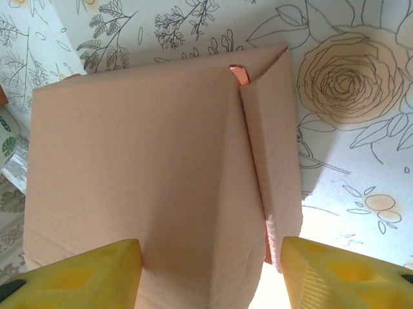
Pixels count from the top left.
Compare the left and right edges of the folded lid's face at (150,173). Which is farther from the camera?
Left
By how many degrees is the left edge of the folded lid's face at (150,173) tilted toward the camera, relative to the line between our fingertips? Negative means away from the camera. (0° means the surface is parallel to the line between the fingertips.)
-35
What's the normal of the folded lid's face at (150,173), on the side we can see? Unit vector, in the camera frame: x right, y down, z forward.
[-0.58, 0.02, -0.82]
